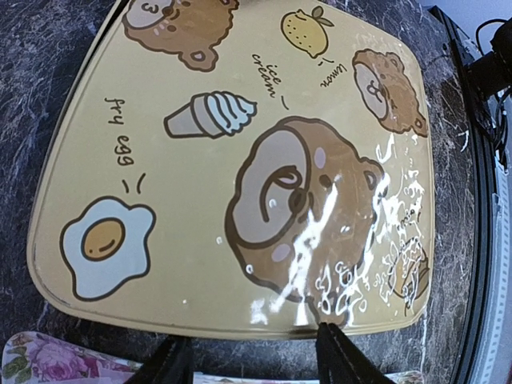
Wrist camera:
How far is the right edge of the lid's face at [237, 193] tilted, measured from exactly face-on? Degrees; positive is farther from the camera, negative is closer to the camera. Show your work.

Normal (right, down, forward): (0.36, -0.23, -0.90)
Result: 18

